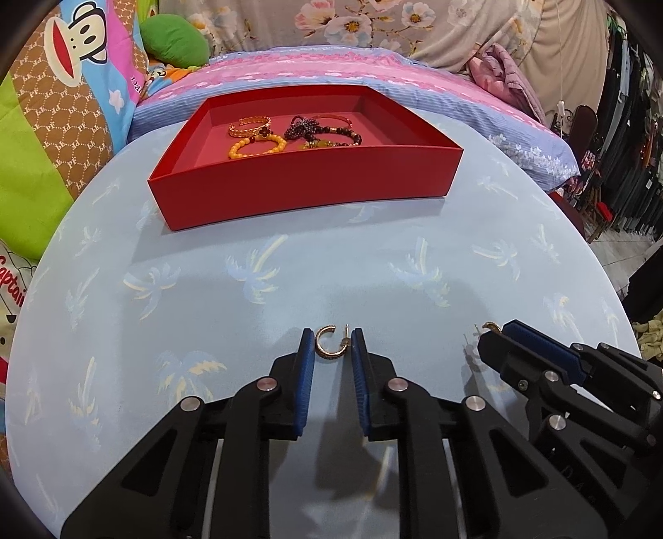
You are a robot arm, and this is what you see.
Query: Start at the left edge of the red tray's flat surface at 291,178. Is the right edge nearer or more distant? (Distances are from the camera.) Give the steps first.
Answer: Normal (right, down, forward): (0.23, 0.80, -0.55)
Result: more distant
